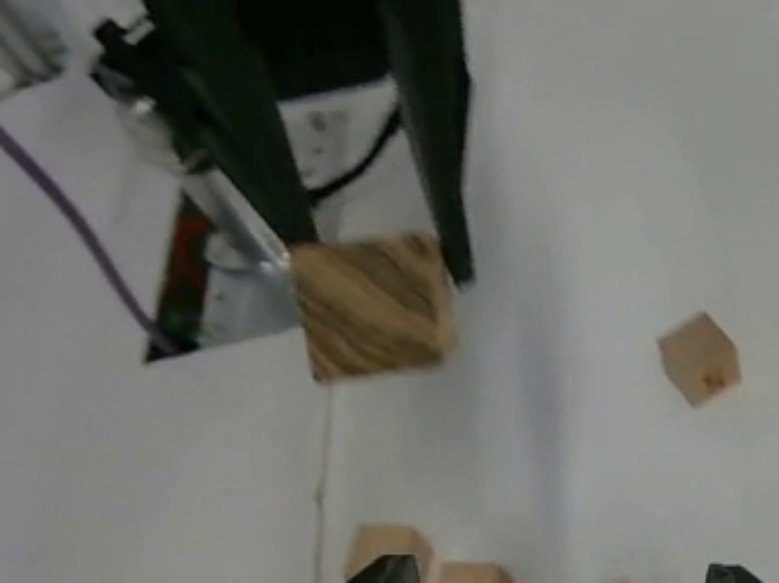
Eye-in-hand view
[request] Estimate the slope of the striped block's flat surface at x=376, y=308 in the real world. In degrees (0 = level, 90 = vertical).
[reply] 47°
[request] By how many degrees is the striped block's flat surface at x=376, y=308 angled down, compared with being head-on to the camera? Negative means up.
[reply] 4
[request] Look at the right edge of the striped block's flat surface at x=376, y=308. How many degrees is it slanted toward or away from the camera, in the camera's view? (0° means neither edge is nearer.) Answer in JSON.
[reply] {"direction": "toward", "degrees": 6}
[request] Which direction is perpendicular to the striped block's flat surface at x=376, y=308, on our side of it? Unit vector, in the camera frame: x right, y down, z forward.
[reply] [-0.09, 0.04, -0.99]
